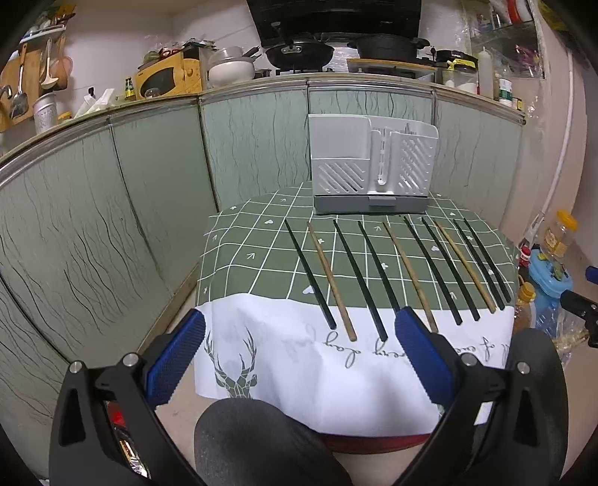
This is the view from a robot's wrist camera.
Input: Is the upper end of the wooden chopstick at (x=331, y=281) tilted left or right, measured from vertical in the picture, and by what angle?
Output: Left by 21°.
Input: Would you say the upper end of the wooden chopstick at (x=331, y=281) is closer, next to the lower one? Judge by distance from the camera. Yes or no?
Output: No.
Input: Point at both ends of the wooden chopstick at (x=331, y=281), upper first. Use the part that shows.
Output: (x=308, y=221) and (x=354, y=341)
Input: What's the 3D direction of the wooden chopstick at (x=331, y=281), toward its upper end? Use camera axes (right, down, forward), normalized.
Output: x=-0.17, y=-0.57, z=0.80
